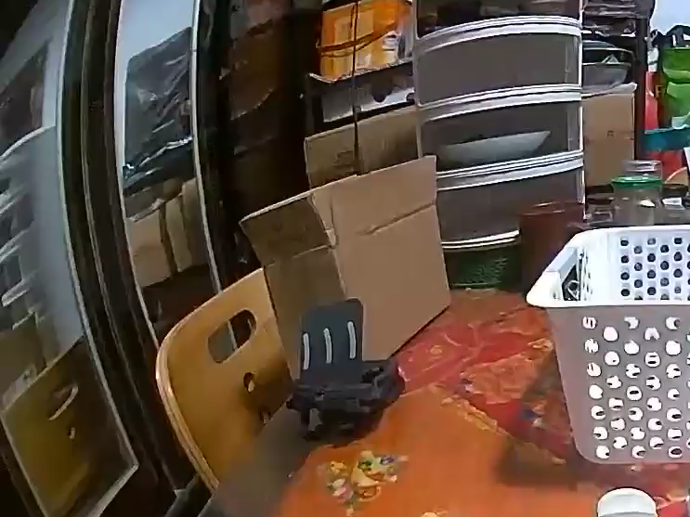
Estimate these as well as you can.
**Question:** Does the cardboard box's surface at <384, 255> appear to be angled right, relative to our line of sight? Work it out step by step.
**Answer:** Normal (right, down, forward): x=0.77, y=-0.08, z=-0.63
Result: yes

